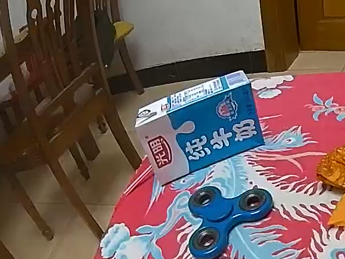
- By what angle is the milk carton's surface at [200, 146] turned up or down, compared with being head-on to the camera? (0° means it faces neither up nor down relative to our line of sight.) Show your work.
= Normal (right, down, forward): [0.03, 0.43, -0.90]
Result: down by 29 deg
